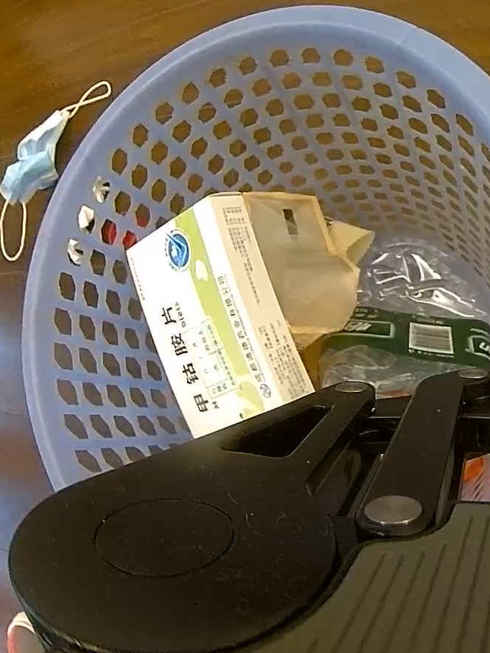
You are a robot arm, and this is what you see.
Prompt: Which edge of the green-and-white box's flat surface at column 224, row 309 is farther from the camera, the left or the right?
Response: Left

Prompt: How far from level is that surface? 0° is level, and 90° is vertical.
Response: 21°

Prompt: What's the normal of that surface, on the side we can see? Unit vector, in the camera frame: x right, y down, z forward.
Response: (-0.37, 0.17, -0.91)

